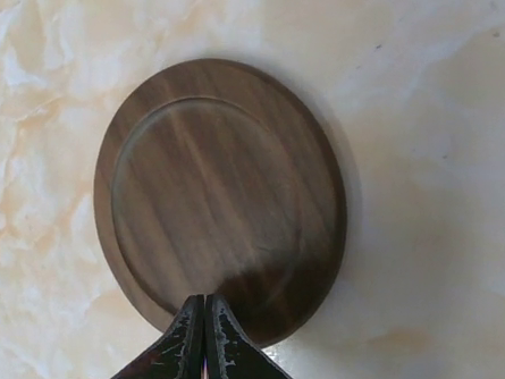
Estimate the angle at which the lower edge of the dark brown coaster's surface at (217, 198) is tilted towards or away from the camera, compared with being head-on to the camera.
Away by 6 degrees.
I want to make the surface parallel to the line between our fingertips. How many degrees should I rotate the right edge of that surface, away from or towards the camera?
Turn it away from the camera by 34 degrees.
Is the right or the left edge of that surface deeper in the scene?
Left.
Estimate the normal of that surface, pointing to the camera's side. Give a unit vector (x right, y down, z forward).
[-0.49, 0.07, -0.87]
